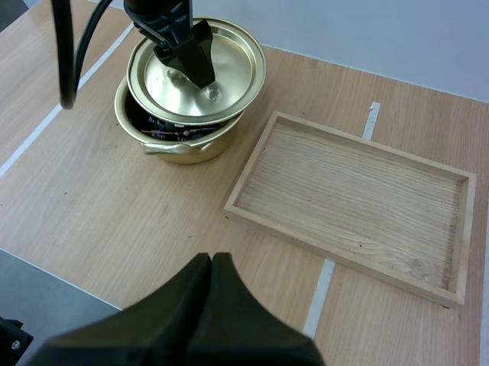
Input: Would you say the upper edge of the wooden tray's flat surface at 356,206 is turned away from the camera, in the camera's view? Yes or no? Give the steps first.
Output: Normal (right, down, forward): x=-0.04, y=-0.46, z=-0.89
Result: yes
